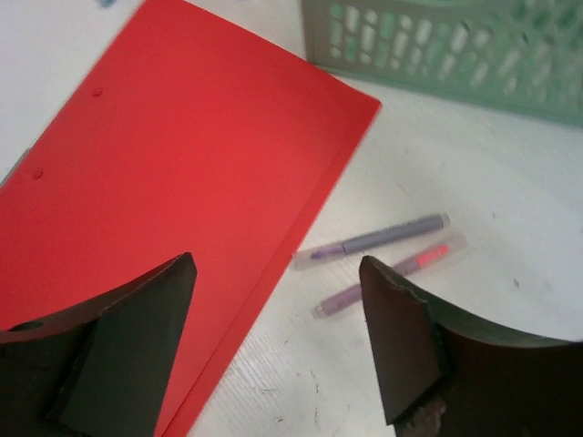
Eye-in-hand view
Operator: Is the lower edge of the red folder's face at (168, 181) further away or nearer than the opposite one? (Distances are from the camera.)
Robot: Nearer.
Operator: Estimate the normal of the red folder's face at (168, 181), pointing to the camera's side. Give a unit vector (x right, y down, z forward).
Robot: (-0.06, -0.20, -0.98)
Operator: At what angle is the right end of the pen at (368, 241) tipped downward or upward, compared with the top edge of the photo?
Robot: 16 degrees upward.
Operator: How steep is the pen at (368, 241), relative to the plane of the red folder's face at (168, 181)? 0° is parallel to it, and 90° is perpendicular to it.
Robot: 3 degrees.
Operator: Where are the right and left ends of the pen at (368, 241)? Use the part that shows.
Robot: (448, 219) and (293, 262)
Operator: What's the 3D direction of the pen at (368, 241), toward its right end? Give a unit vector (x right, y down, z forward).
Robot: (0.96, -0.27, -0.05)
